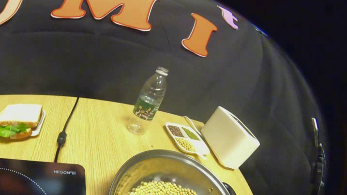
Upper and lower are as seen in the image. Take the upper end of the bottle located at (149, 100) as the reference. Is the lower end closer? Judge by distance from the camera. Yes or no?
no
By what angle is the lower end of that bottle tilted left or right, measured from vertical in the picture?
left by 24°
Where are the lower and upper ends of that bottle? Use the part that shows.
(133, 133) and (163, 67)
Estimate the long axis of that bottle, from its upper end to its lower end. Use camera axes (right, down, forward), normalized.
(-0.42, 0.90, 0.12)
